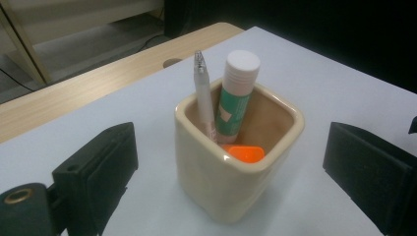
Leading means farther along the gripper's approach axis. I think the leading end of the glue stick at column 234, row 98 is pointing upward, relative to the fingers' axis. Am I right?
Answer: No.
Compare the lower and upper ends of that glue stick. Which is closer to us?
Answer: The upper end.
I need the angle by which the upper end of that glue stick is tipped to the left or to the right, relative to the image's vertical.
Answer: 16° to the right.
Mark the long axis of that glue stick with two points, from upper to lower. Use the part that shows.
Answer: column 248, row 51 and column 222, row 143
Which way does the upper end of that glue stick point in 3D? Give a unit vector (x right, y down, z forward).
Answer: x=0.11, y=-0.65, z=-0.75
